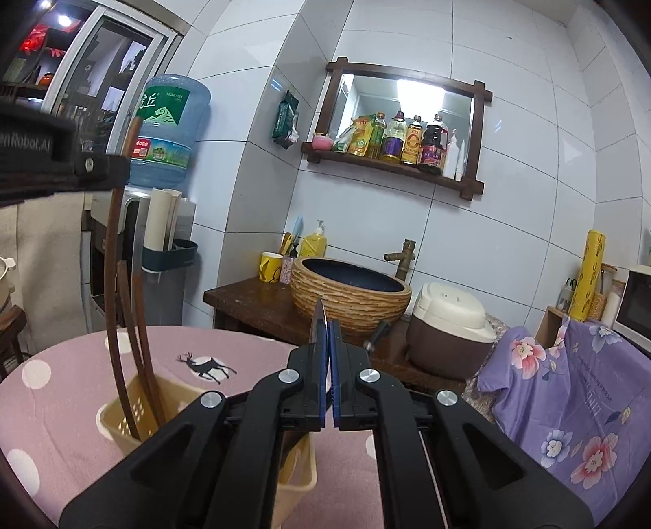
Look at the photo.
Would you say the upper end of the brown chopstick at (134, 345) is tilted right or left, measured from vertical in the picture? Left.
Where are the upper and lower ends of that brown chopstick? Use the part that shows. (121, 260) and (161, 426)
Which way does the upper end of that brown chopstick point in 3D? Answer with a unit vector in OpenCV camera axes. [-0.06, -1.00, -0.05]
